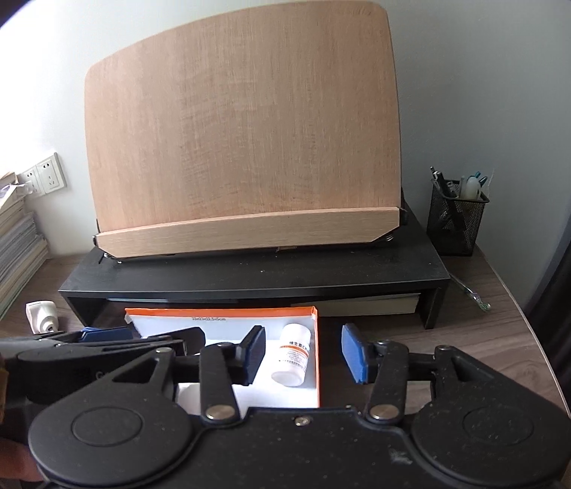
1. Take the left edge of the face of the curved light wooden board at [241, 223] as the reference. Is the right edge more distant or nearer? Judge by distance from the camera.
Nearer.
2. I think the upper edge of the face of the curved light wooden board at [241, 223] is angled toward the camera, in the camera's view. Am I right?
Yes.
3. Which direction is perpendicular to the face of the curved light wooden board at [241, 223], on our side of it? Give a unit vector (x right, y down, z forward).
[-0.11, 0.33, -0.94]
